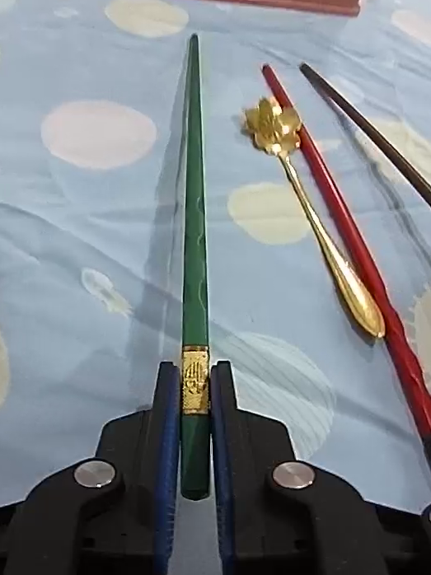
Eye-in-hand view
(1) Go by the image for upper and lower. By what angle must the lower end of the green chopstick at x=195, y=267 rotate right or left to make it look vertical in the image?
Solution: Turn it left by 1 degree.
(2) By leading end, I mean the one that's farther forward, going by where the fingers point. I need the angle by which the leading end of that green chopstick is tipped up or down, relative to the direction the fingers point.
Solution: Up by 28 degrees.
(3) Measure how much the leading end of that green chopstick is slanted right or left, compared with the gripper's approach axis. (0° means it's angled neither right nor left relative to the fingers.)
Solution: 0 degrees.
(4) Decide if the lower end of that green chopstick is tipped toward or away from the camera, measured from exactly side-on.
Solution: Toward.
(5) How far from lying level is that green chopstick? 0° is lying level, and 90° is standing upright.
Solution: 11 degrees.
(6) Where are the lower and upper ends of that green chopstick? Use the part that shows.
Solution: x=197, y=499 and x=193, y=35
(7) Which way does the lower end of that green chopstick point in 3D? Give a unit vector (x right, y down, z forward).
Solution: (0.03, 0.75, -0.66)
